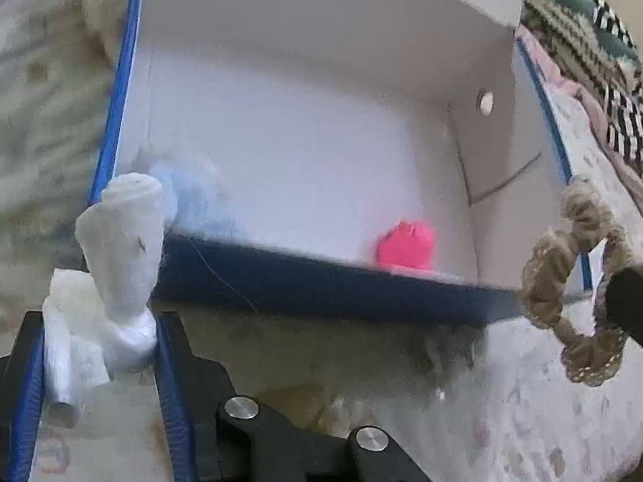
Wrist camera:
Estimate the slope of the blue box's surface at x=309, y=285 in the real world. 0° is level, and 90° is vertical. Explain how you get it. Normal (right, down, forward): (0.02, 0.94, -0.33)
Up: (0.48, -0.51, -0.71)
Result: 76 deg
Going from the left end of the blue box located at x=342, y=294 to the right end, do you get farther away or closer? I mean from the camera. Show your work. Ends: right x=520, y=311; left x=159, y=270
Axis, left to right (right, down, forward): (0.88, 0.14, 0.46)
Result: Farther away
